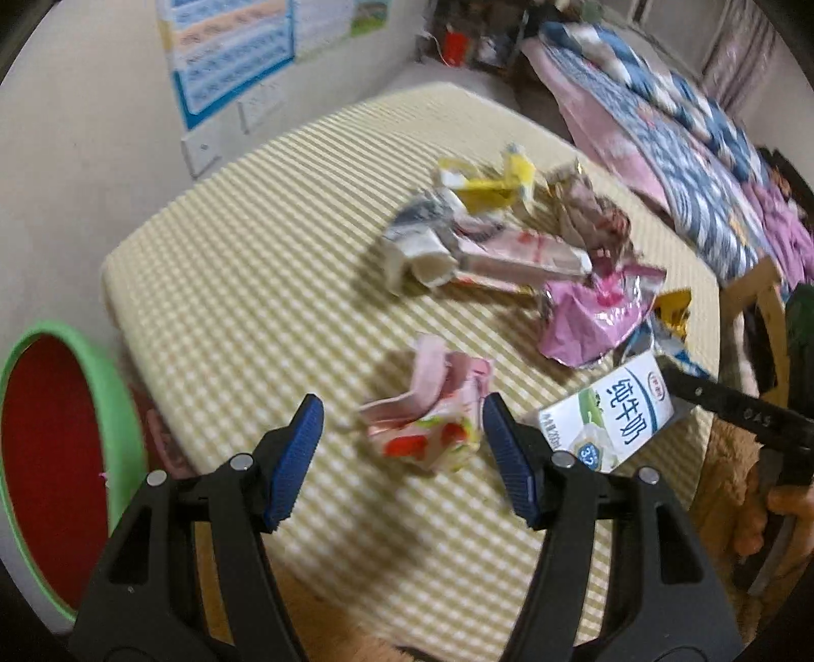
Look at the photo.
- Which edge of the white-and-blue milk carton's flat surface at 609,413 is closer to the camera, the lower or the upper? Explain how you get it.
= Normal (right, down, forward): [0.13, -0.39, -0.91]
Result: the lower edge
